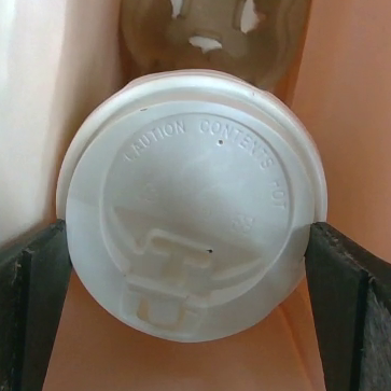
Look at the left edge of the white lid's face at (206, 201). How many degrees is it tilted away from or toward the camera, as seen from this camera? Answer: 0°
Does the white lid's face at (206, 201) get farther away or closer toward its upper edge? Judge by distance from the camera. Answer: Closer
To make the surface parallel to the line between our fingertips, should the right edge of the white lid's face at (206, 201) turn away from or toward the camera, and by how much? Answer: 0°
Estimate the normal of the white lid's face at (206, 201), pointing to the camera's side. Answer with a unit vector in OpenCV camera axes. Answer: (-0.02, 0.31, -0.95)
